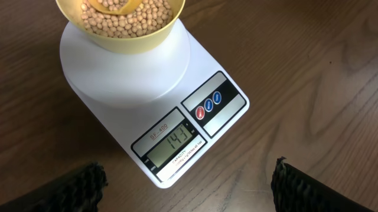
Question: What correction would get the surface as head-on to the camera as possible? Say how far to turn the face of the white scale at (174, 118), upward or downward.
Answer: turn it 7° down

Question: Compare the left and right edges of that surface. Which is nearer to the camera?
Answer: left

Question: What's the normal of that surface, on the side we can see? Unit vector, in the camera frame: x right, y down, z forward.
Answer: (0.23, -0.18, -0.96)

